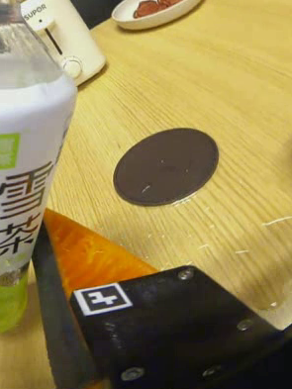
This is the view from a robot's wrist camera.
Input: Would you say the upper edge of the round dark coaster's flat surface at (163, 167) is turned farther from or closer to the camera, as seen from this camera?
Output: farther
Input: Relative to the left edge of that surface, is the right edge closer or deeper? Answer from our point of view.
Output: closer
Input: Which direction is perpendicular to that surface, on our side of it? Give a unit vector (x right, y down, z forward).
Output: (-0.28, -0.55, -0.78)
